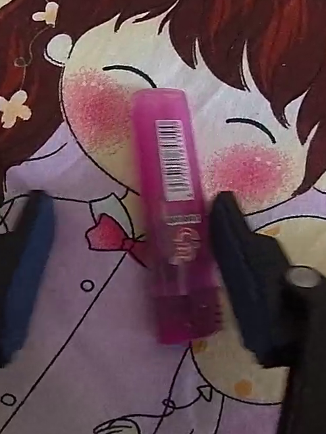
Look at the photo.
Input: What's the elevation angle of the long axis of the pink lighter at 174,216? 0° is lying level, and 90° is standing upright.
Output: 2 degrees
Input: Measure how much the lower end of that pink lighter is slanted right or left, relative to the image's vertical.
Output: right by 7 degrees
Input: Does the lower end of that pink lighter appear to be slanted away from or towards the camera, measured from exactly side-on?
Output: towards
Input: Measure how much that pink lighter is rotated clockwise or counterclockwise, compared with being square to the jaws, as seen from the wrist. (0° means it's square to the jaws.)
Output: counterclockwise by 7 degrees
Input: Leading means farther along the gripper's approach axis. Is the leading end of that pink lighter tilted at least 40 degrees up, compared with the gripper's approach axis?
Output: yes
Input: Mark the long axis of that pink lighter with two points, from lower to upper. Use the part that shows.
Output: 190,344 and 157,87
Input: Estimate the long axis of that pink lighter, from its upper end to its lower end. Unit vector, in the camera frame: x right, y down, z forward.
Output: [0.12, 0.98, -0.15]
